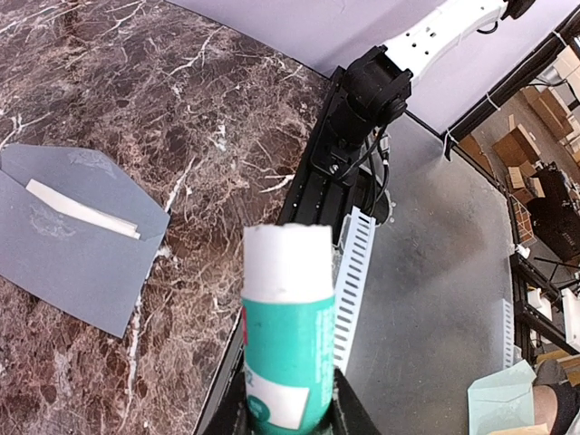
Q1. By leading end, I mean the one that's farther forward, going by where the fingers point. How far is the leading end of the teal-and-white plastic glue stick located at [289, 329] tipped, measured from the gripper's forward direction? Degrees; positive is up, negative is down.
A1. 64

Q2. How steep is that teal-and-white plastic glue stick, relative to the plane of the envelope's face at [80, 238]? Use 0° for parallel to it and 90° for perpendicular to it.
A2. 24°

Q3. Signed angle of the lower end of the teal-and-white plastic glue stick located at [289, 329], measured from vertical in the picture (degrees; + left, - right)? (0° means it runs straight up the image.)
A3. -1

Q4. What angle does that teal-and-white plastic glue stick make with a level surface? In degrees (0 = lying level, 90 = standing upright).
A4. 24°

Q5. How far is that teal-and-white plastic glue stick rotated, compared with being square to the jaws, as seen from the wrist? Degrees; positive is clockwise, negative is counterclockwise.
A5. 0

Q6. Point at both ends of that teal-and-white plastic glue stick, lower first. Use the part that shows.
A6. [291, 434] and [288, 224]

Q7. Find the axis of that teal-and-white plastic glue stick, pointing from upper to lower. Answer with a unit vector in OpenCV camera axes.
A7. [0.02, 1.00, -0.04]

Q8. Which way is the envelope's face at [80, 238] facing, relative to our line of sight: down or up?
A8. up

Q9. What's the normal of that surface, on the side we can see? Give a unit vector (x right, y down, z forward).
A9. [0.43, -0.44, -0.79]

